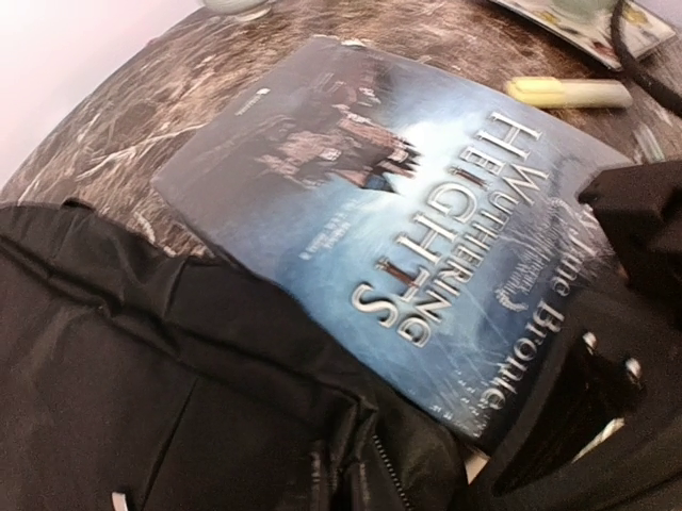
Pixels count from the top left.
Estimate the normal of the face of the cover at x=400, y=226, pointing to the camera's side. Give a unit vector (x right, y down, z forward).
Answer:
[-0.19, -0.43, -0.88]
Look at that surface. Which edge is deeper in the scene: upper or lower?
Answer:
upper
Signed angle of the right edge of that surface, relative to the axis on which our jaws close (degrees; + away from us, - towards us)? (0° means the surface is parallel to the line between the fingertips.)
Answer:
-11
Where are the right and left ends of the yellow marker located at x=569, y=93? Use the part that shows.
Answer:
x=632, y=96 and x=506, y=92
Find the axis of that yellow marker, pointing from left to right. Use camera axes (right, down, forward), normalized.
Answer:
[0.99, -0.13, -0.06]
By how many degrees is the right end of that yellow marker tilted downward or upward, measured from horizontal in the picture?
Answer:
down by 2°
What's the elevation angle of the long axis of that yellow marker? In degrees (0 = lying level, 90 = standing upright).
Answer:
3°
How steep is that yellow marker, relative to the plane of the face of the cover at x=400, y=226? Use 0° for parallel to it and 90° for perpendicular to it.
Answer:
5°
